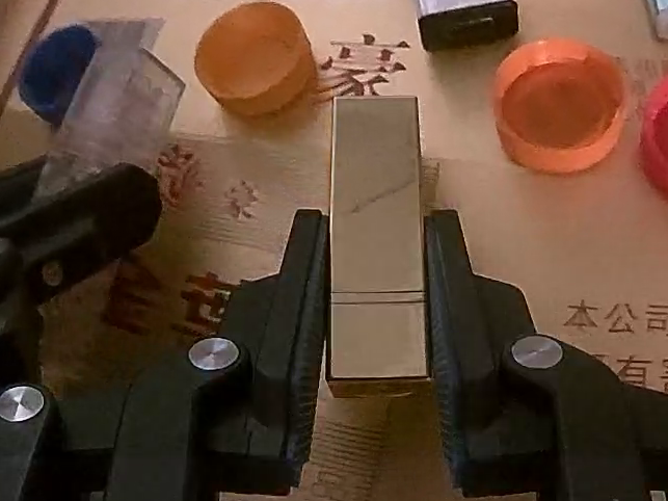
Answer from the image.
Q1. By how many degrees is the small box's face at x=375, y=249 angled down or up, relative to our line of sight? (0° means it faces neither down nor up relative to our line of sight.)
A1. up by 26 deg

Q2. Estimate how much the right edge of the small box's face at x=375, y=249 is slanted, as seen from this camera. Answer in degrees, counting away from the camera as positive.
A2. -1

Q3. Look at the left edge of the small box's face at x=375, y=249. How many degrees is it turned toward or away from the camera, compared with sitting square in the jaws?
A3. away from the camera by 1 deg

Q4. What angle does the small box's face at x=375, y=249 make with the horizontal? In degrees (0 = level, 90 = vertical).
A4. 12 deg

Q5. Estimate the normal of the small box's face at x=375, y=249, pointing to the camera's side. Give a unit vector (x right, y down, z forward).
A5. [-0.07, -0.43, -0.90]

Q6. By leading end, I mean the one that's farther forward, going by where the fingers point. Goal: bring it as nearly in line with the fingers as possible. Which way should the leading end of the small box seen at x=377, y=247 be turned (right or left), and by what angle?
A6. turn it right by 1 deg

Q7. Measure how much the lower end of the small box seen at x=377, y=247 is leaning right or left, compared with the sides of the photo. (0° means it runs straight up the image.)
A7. right by 1 deg

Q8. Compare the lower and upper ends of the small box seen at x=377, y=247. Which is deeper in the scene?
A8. the upper end

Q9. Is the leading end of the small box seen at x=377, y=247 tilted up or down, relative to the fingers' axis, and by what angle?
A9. up by 33 deg

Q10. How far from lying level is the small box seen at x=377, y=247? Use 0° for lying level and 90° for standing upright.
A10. 5 deg

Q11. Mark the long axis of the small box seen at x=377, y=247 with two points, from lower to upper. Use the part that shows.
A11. x=380, y=396 and x=374, y=96

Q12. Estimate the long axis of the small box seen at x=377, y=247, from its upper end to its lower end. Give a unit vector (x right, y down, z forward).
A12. [-0.02, 0.90, -0.44]

